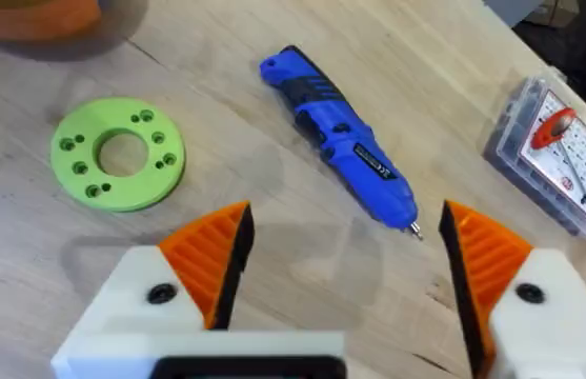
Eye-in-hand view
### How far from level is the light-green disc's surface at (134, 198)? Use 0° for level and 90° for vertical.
0 degrees

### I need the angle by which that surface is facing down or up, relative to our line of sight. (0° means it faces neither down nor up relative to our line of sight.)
5 degrees up

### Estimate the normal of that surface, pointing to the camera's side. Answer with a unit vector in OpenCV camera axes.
x=0.27, y=-0.11, z=-0.96

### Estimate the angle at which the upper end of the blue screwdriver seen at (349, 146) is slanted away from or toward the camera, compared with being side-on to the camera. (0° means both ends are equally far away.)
2 degrees toward the camera

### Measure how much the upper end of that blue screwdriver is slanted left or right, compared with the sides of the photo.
37 degrees left

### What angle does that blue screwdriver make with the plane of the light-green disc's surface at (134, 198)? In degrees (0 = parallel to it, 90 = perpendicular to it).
3 degrees

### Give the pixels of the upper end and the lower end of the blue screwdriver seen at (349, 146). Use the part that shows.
(276, 50) and (420, 240)

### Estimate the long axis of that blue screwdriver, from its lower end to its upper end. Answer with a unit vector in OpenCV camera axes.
x=-0.61, y=-0.79, z=-0.03

